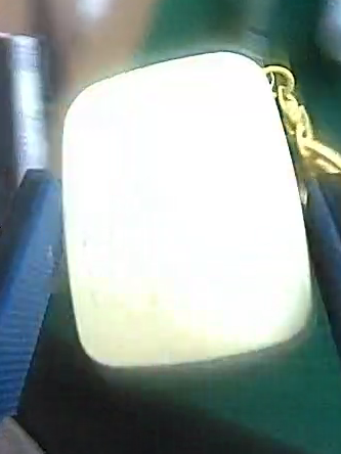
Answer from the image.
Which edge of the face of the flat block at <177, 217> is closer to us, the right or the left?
Right.

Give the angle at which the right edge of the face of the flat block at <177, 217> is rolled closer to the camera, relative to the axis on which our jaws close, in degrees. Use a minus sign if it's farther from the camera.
14

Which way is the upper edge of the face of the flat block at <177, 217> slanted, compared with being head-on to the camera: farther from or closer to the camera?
Farther.

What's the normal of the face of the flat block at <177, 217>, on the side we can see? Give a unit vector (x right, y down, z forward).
(-0.25, -0.20, -0.95)

